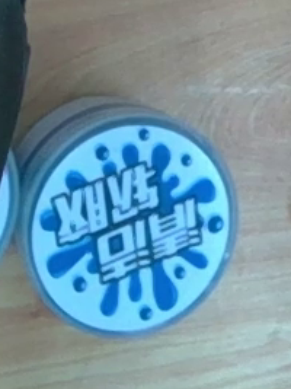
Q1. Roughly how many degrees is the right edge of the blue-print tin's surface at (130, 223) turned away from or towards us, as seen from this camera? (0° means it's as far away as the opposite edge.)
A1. 13 degrees away

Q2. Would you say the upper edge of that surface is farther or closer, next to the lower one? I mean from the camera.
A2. closer

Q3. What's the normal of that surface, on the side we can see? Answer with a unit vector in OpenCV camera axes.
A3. (0.23, 0.15, -0.96)

